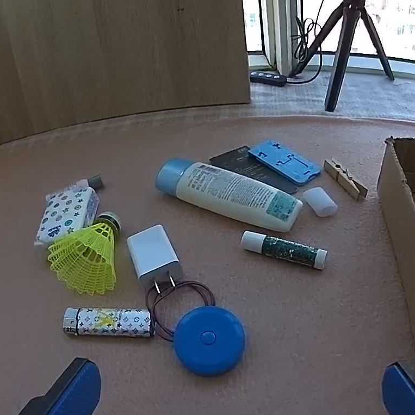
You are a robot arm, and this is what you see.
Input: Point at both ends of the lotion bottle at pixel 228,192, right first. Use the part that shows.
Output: 298,219 and 158,168
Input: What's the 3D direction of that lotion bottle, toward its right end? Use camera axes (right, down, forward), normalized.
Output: (0.83, 0.33, -0.45)
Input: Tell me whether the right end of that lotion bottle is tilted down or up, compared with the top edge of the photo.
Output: Down.
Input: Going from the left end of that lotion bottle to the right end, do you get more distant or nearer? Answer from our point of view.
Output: Nearer.
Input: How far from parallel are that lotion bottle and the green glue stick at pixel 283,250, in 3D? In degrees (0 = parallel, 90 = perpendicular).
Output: 7 deg.
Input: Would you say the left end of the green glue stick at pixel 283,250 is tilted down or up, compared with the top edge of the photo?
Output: Up.
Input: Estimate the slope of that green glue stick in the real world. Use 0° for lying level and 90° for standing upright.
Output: 0 deg.
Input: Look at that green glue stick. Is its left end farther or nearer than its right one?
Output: Farther.
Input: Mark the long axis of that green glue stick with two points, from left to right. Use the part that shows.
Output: 241,238 and 325,262
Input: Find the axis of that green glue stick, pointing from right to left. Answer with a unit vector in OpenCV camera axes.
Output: (-0.88, -0.21, 0.42)
